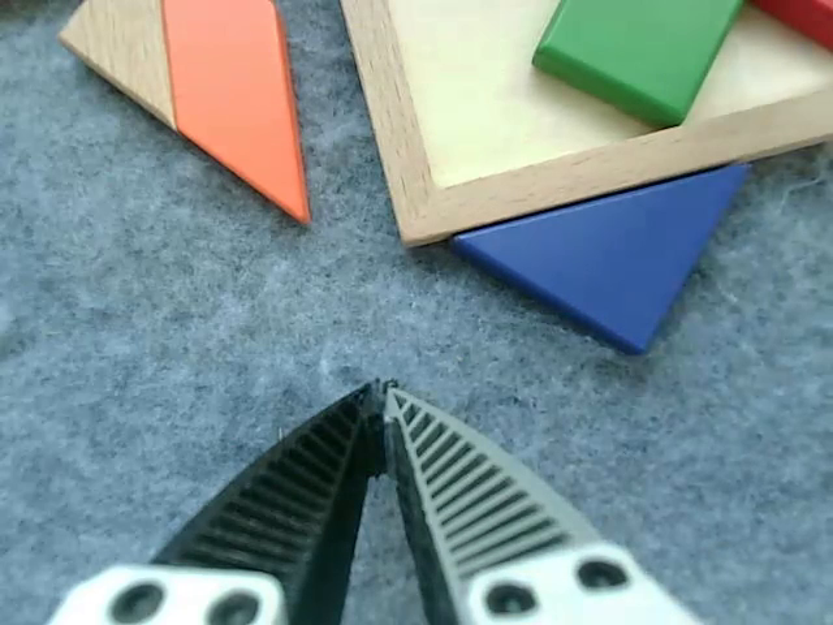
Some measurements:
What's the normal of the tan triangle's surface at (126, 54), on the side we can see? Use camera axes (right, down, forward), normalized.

x=-0.03, y=-0.03, z=-1.00

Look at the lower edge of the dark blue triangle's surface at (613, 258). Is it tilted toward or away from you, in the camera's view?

Toward.

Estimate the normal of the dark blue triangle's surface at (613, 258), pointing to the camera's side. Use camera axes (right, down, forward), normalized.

x=-0.03, y=-0.09, z=-1.00

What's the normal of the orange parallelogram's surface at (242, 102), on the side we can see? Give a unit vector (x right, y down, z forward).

x=-0.02, y=-0.03, z=-1.00

